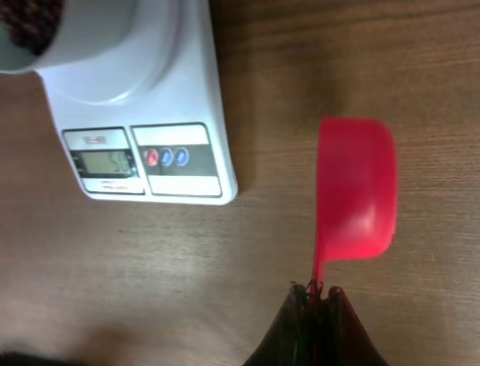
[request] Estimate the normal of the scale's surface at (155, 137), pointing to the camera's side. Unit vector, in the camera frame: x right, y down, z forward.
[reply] x=-0.50, y=0.36, z=-0.78
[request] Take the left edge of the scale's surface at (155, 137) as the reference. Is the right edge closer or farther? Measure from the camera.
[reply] closer
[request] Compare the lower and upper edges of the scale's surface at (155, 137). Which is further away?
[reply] lower
